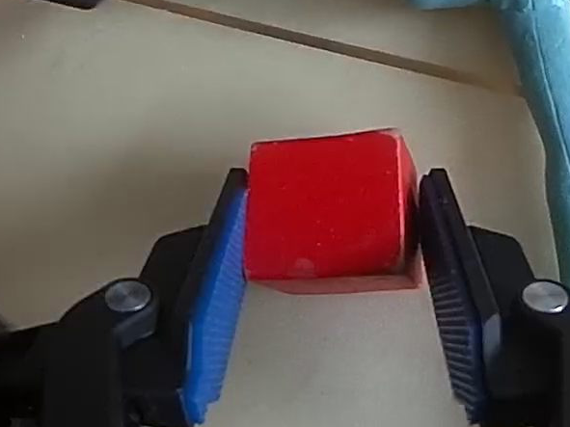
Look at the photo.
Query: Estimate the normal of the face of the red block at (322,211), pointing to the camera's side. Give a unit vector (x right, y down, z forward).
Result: x=-0.32, y=-0.20, z=-0.93
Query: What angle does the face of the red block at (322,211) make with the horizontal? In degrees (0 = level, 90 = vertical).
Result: 4 degrees.
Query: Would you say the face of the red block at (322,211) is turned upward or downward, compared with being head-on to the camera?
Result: Upward.
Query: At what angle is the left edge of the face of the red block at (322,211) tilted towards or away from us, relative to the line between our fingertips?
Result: Away from us by 14 degrees.
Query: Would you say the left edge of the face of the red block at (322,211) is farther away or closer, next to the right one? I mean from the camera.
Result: Farther away.
